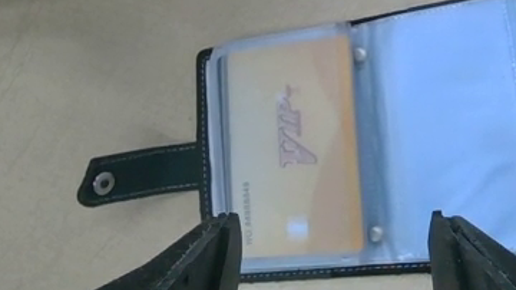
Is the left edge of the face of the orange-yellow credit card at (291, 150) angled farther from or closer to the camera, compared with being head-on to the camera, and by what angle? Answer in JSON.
{"direction": "farther", "degrees": 22}
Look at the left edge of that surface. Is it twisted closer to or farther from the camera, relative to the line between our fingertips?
farther
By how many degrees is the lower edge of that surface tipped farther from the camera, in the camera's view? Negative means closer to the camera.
-4
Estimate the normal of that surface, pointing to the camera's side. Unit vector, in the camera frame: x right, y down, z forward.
x=-0.43, y=-0.08, z=-0.90
